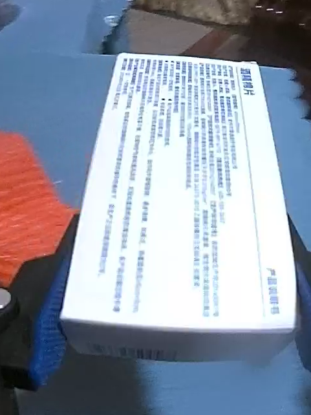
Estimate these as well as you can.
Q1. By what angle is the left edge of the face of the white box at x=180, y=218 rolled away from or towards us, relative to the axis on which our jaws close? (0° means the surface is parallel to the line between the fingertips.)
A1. towards by 4 degrees

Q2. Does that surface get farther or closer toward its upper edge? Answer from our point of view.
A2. farther

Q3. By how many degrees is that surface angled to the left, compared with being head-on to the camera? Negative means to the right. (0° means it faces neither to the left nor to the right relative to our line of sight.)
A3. -5

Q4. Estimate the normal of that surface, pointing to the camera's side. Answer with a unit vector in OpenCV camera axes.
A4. x=0.03, y=-0.55, z=-0.83

